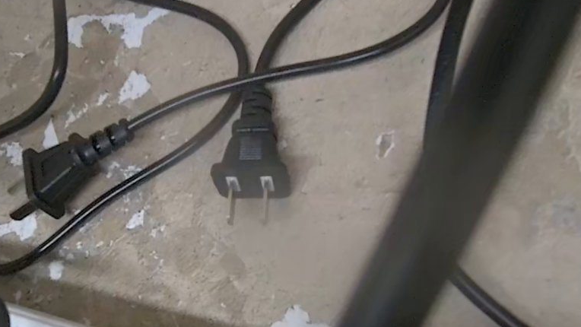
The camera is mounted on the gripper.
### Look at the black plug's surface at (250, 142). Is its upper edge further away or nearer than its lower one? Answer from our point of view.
further away

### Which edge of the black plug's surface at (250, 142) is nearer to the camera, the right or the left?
right

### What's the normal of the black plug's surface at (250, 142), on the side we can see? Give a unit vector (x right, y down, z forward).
x=-0.08, y=-0.60, z=-0.80

